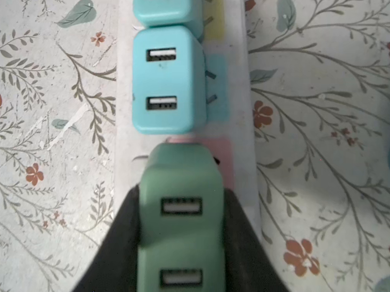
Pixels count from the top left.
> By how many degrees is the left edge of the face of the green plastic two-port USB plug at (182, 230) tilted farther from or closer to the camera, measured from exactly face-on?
0 degrees
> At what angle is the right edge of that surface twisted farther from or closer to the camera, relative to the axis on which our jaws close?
closer to the camera by 1 degree
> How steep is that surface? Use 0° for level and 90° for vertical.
11 degrees
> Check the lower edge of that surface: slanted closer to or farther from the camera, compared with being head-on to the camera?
farther from the camera
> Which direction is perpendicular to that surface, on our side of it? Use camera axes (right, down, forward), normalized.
x=0.04, y=0.14, z=-0.99
